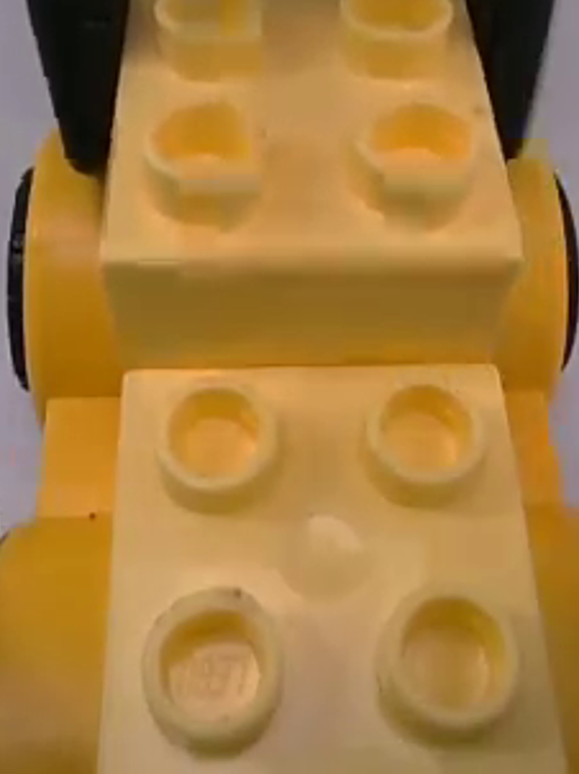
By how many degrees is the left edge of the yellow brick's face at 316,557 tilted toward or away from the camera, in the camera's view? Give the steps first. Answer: Normal (right, down, forward): (0.00, -0.45, -0.89)
Result: 2° toward
